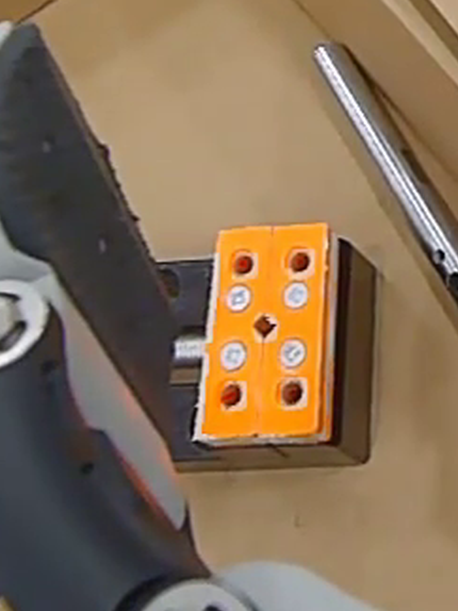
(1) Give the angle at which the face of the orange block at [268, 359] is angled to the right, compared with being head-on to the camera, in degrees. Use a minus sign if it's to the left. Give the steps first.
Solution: Normal (right, down, forward): (-0.33, -0.26, -0.91)
Result: -18
